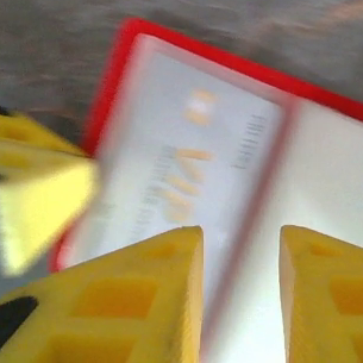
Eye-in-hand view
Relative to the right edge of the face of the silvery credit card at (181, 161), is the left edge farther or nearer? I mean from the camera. Farther.
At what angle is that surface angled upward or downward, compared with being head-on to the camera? 2 degrees down.
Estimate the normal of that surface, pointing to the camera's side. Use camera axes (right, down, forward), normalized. (-0.55, 0.07, -0.83)
